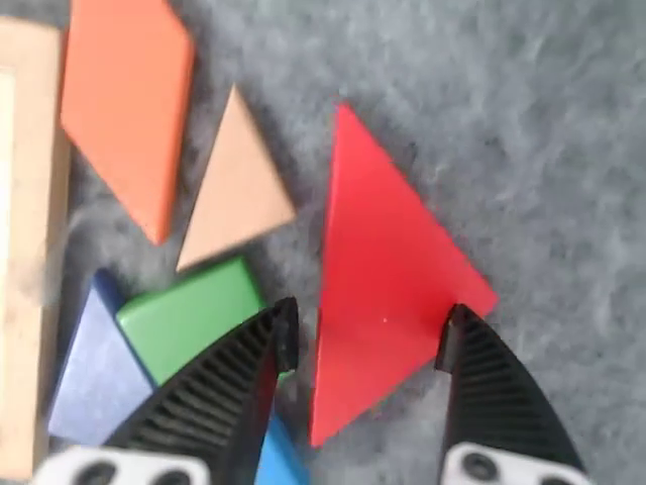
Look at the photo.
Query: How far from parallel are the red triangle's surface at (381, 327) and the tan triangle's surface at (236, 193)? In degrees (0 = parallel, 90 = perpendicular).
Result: 9°
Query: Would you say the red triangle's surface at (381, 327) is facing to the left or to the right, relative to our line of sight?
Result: Right
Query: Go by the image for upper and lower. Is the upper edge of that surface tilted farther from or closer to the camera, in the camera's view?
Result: Closer
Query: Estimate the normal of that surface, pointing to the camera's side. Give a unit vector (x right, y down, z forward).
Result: x=0.17, y=0.24, z=-0.96
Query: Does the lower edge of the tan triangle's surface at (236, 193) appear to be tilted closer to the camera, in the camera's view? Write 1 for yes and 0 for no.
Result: 0
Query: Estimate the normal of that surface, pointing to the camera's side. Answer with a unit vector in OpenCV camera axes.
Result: x=0.01, y=0.27, z=-0.96
